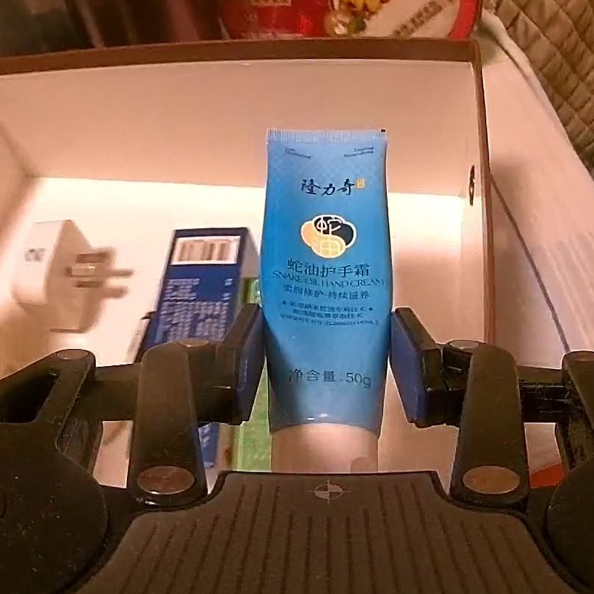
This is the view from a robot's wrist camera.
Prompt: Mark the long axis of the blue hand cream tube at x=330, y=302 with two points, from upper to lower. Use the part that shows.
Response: x=333, y=130 and x=326, y=473

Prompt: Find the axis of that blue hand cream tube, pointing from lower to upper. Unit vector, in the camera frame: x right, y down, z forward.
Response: [0.05, -0.90, 0.43]

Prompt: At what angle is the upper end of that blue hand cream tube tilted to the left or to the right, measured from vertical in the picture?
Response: 1 degree right.

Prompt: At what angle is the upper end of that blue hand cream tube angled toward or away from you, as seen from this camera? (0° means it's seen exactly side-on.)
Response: 28 degrees away.

